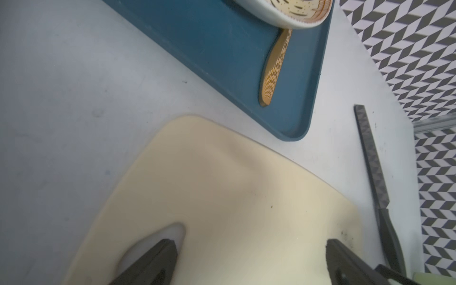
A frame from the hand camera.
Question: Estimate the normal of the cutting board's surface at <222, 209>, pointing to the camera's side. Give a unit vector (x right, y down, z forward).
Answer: x=0.52, y=-0.17, z=-0.84

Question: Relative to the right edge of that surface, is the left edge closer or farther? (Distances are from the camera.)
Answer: closer

